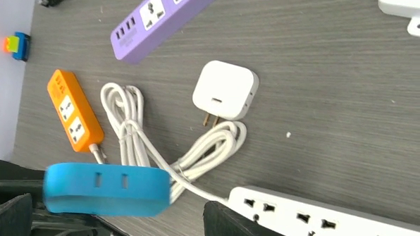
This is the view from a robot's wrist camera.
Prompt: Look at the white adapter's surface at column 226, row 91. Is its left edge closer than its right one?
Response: no

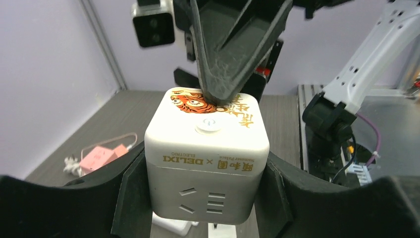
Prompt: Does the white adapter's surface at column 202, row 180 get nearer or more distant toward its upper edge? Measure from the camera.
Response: nearer

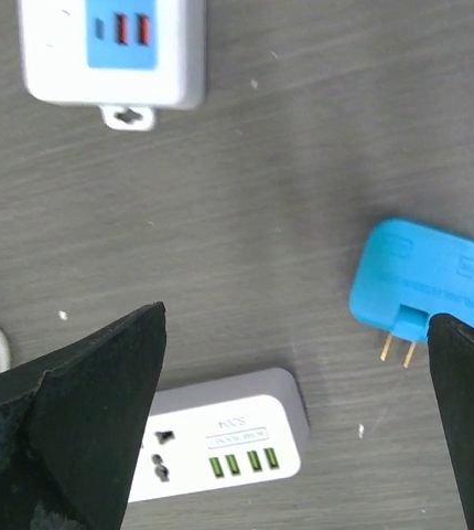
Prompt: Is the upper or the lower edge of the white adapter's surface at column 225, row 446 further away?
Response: lower

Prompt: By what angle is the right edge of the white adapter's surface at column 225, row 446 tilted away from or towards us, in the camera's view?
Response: 20 deg towards

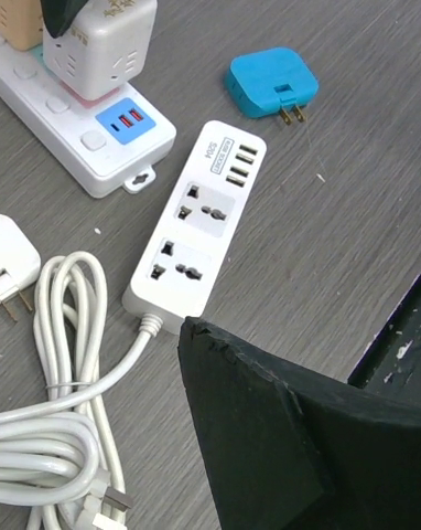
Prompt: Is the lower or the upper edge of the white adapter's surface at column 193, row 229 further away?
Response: upper

